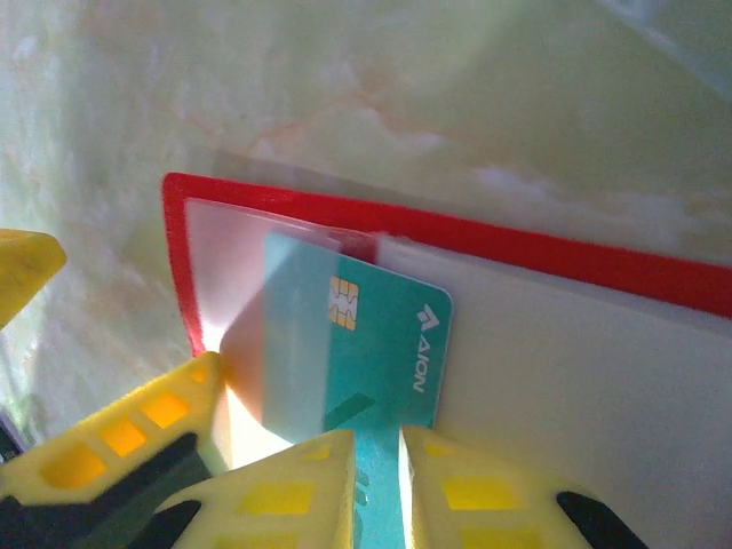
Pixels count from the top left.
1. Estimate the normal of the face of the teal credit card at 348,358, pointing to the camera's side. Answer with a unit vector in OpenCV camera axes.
(-0.57, 0.19, -0.80)
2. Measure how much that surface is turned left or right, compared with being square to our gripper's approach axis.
35 degrees left
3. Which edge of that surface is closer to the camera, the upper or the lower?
upper
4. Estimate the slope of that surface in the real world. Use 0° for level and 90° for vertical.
2 degrees
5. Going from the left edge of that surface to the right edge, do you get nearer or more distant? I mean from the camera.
nearer
